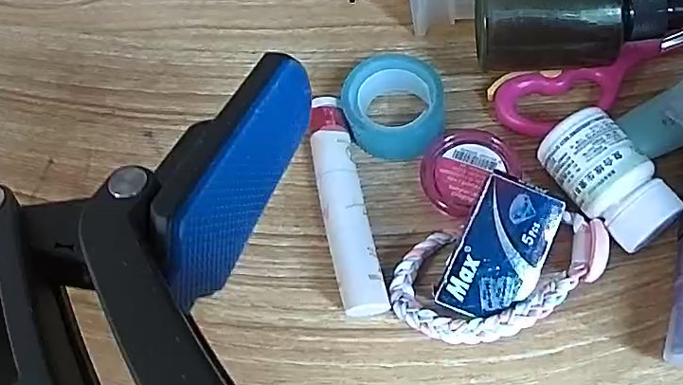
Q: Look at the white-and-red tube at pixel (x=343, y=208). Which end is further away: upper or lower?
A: upper
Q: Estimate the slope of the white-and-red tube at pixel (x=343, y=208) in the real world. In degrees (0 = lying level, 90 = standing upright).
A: 1°
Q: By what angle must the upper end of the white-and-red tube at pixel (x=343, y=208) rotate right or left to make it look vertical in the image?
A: turn it 12° right
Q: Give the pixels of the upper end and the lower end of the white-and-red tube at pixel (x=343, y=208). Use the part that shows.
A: (x=322, y=96) and (x=370, y=317)
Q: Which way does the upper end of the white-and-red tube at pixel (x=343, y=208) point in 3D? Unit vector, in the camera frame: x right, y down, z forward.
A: [-0.15, -0.90, 0.41]
